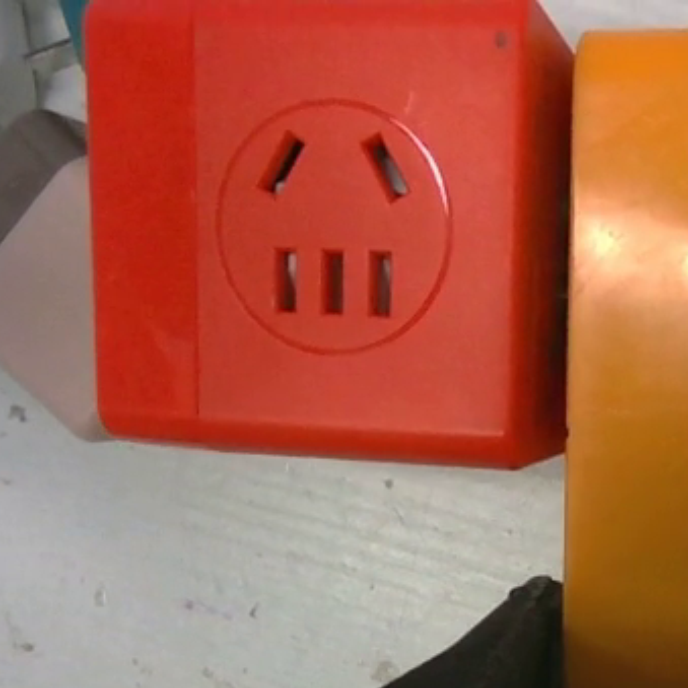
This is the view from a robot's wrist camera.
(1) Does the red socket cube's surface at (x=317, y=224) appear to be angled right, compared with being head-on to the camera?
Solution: Nope
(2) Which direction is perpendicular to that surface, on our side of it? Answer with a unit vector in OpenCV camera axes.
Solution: (-0.46, -0.01, -0.89)
